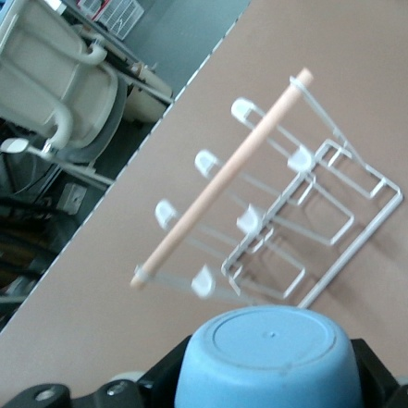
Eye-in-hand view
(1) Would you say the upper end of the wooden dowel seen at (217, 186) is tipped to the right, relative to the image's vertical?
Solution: Yes
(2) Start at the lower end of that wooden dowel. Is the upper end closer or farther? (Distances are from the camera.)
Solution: Closer
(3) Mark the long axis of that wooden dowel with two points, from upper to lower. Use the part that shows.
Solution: (297, 87) and (134, 288)
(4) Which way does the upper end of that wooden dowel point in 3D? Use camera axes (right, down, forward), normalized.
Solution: x=0.61, y=-0.77, z=-0.19
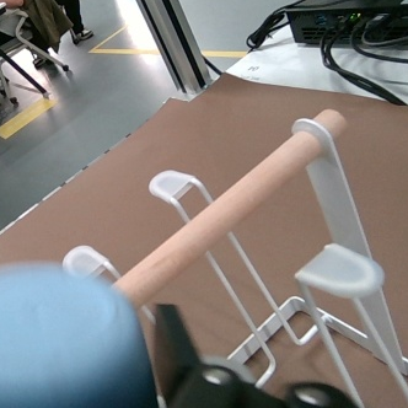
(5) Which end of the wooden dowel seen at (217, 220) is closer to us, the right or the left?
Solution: The left end
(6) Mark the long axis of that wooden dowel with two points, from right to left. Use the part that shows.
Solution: (315, 138) and (125, 296)
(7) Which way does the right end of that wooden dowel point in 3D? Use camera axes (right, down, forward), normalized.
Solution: x=0.71, y=-0.59, z=0.38
